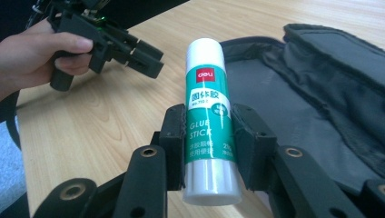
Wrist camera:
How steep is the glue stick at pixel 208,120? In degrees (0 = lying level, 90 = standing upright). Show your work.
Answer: Ends: lower 212,205; upper 204,38
Axis, upper to lower (right, down, forward): [0.00, 0.83, -0.56]
Up: [-0.18, -0.68, -0.71]
Result: 9°
